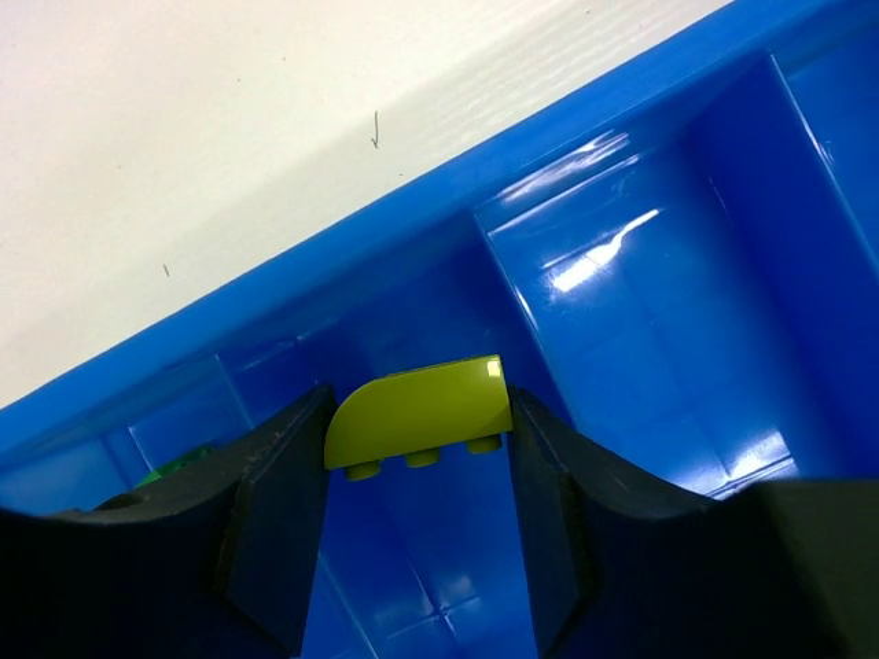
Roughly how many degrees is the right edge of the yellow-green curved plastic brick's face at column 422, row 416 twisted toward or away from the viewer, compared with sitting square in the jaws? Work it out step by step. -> Normal (right, down, forward): x=-0.04, y=-0.18, z=-0.98
Line between the fingertips: x=1.00, y=-0.01, z=-0.01
Result: toward the viewer by 2°
